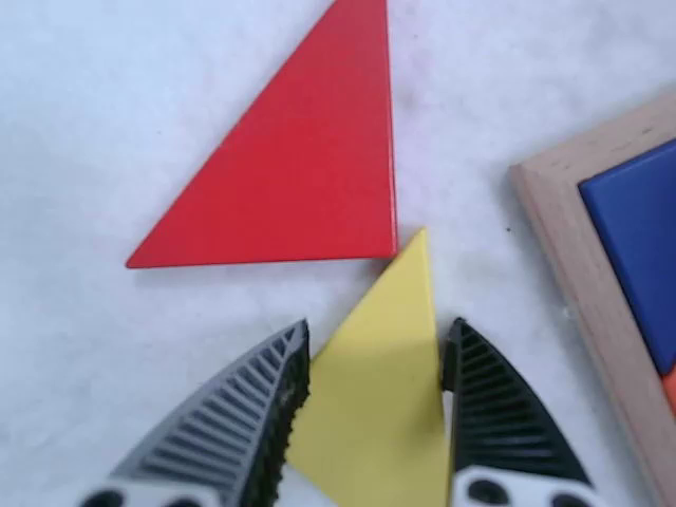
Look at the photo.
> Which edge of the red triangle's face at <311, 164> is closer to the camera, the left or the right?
The right edge.
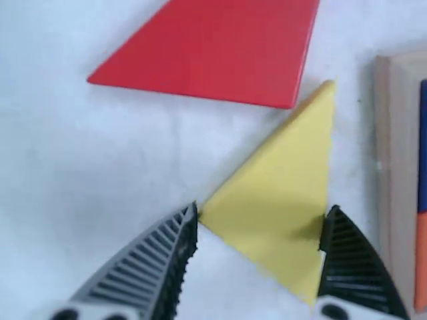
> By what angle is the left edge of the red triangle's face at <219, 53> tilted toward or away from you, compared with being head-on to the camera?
3 deg away from me.
